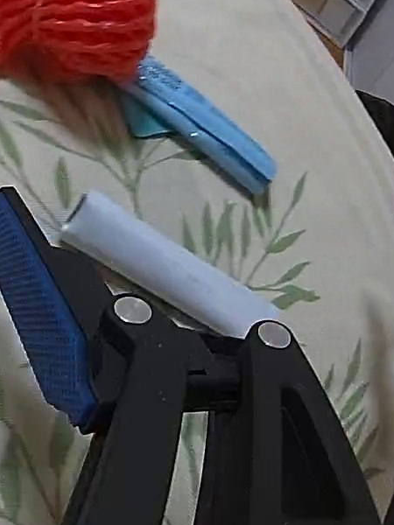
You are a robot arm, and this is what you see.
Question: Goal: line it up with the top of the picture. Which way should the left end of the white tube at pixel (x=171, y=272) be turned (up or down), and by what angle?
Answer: Turn it 31° down

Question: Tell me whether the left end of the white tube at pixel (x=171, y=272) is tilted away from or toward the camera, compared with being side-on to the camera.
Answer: Toward the camera

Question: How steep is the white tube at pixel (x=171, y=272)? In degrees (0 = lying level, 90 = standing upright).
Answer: 5°

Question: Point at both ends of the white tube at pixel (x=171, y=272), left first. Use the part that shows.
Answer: (x=71, y=212) and (x=269, y=331)

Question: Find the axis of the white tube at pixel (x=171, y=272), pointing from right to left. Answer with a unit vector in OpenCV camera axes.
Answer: [-0.77, -0.46, -0.44]

